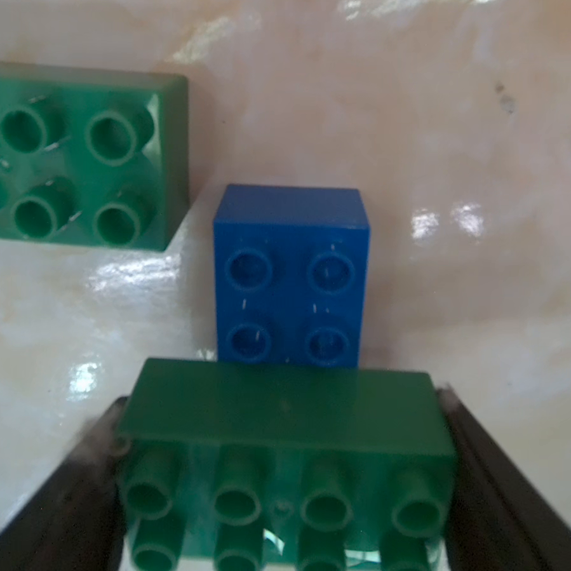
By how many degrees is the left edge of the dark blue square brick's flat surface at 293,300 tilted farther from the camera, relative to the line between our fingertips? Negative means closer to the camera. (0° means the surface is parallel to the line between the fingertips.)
1
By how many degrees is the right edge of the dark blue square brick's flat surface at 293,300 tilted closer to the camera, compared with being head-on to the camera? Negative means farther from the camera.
-1
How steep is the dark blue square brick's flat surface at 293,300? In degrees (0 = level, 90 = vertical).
1°
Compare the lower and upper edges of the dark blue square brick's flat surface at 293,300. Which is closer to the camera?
Upper
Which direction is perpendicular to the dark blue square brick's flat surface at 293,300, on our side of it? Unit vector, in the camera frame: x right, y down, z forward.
x=-0.01, y=0.53, z=-0.85
